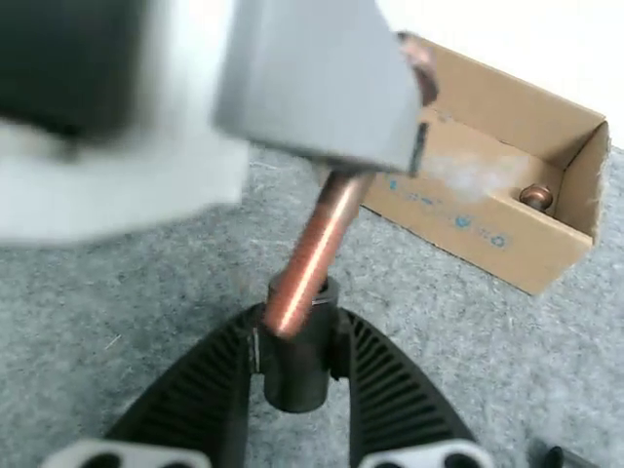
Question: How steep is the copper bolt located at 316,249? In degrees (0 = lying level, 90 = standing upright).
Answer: 38 deg

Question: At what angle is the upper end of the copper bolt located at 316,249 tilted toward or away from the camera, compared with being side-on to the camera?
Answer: 2 deg away

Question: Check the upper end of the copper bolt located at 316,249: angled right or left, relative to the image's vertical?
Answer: Right

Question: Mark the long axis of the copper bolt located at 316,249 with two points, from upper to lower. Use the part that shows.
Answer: 356,165 and 276,334

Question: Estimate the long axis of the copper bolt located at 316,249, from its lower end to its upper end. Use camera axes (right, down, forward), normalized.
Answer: (0.43, -0.90, 0.06)

